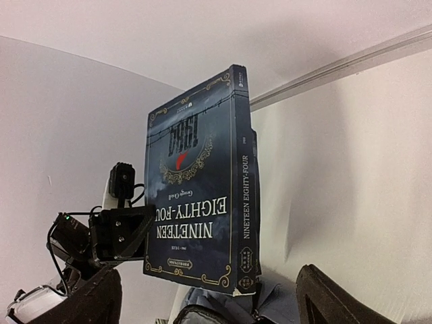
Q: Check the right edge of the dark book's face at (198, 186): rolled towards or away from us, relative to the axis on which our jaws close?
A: Towards
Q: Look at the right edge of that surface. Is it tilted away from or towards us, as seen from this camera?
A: Towards
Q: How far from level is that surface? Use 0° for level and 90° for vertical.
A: 25°
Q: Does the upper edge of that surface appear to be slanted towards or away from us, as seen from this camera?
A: Away
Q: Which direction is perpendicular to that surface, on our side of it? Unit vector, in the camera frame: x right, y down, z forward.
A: x=-0.67, y=-0.24, z=-0.70
